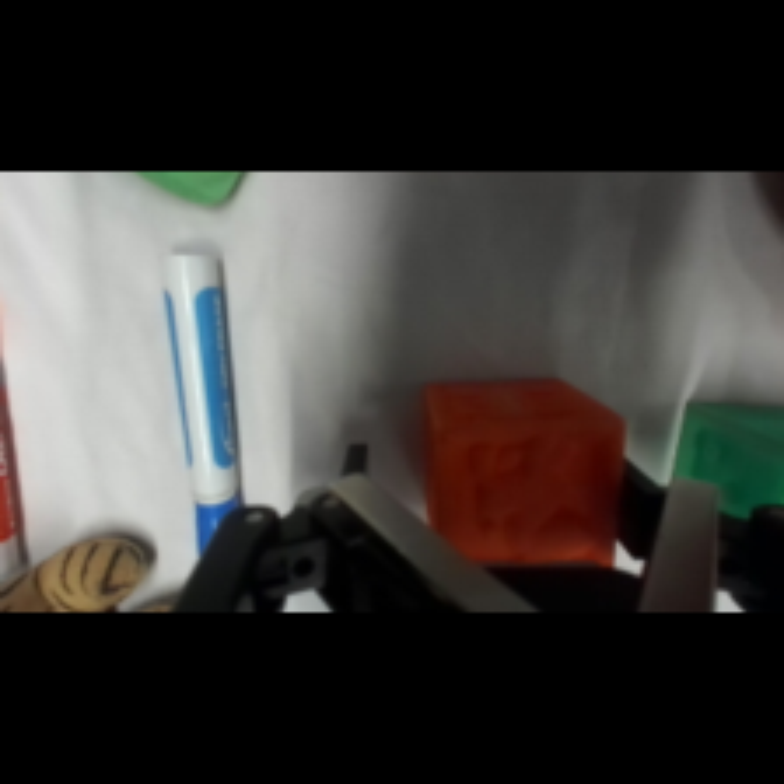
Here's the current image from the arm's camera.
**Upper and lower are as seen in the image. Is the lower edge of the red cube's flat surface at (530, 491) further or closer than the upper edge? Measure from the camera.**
further

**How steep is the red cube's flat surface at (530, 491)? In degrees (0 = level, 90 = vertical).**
2°

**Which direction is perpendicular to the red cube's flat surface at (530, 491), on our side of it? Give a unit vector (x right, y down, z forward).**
[0.01, 0.20, -0.98]

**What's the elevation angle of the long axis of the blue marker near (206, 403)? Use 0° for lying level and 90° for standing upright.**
1°

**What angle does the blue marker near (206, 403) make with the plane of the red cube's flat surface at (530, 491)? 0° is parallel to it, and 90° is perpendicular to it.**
2°

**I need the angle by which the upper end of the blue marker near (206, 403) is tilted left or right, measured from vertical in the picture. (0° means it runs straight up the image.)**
left by 6°

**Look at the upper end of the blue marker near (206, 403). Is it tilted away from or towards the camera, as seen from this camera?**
towards

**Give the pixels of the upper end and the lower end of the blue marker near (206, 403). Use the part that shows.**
(191, 256) and (222, 546)

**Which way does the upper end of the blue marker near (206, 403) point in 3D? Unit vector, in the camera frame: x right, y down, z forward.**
[0.01, -0.97, -0.24]

